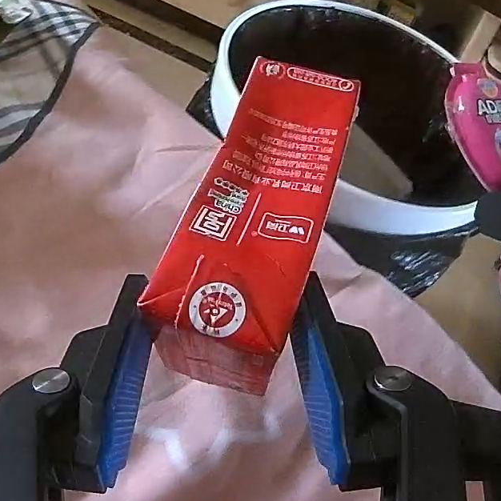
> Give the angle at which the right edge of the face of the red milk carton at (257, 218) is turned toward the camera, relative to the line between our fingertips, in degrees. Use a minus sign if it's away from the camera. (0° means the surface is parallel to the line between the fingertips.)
0
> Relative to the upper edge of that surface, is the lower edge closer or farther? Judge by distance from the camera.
closer
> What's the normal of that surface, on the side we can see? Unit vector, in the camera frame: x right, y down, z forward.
x=0.06, y=-0.45, z=-0.89
